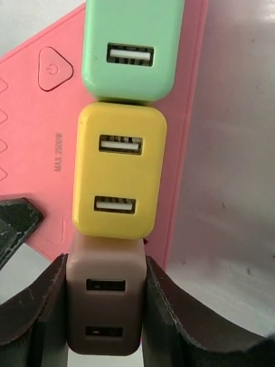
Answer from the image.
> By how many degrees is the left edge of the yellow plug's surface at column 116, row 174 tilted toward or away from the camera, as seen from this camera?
1 deg toward
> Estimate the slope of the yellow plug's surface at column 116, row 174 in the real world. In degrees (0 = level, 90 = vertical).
46 deg
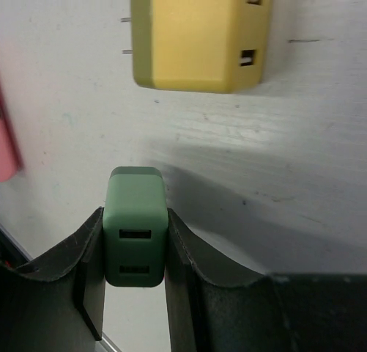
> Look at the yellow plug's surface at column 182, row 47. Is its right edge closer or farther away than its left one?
closer
